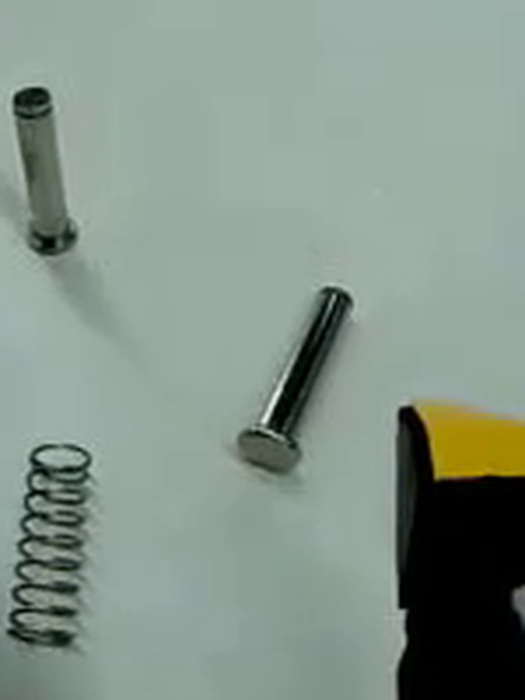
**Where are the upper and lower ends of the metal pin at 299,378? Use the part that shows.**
339,289 and 256,466

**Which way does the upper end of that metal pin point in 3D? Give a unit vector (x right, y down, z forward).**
(0.36, -0.71, 0.61)

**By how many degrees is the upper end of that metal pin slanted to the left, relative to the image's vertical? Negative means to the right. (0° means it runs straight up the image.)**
-25

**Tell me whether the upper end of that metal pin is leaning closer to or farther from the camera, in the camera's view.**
farther

